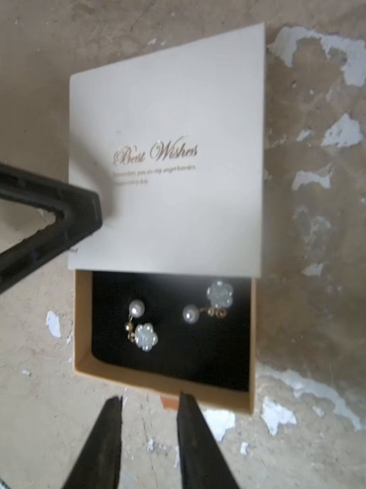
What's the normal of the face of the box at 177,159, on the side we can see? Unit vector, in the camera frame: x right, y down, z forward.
[-0.26, -0.01, -0.96]
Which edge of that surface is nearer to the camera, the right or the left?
Right
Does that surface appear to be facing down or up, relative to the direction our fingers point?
Up
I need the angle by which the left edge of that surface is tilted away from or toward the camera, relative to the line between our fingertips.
Away by 22°
